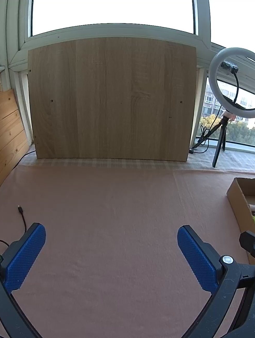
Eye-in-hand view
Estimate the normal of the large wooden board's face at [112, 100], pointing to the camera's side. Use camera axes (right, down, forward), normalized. (0.03, 0.44, -0.90)
